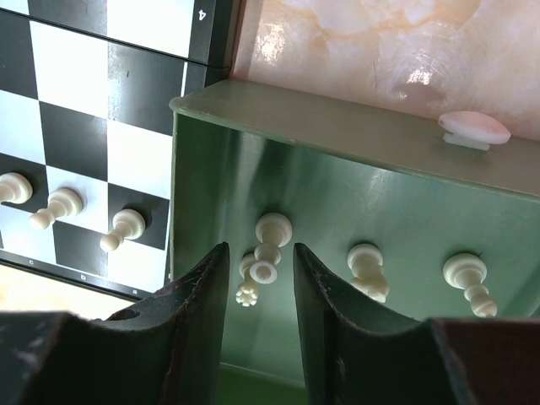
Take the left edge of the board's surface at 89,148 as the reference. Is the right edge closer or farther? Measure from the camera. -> Closer.
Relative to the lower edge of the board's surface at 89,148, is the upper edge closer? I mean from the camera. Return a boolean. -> True
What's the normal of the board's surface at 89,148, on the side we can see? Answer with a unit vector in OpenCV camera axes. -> [-0.13, 0.46, -0.88]
